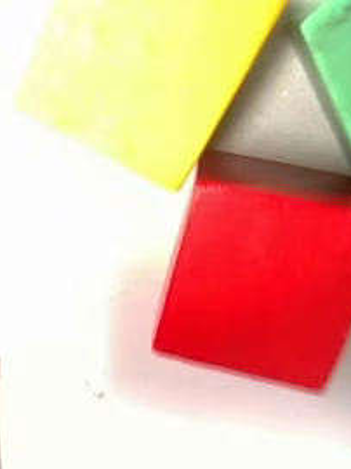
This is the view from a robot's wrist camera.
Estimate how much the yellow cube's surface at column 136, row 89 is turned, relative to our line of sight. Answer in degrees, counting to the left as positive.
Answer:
6
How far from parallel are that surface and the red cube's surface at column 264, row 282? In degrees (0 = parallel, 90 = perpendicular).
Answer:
1°
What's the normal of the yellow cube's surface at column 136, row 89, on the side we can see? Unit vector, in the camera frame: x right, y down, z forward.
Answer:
(-0.05, 0.24, -0.97)
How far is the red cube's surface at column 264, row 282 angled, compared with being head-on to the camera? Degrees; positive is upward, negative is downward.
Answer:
-19
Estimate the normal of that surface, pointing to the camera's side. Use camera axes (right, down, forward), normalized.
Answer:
(-0.04, 0.26, -0.96)
